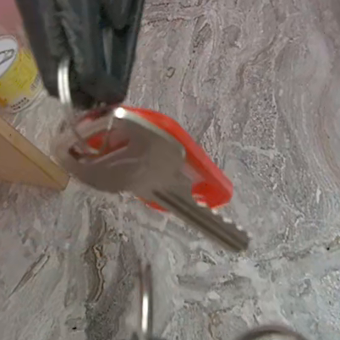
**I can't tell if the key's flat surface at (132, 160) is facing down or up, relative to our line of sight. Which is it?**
Down

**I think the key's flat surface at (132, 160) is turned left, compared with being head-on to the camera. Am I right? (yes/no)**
No

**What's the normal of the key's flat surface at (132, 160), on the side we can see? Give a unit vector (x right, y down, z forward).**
(0.19, 0.62, -0.77)

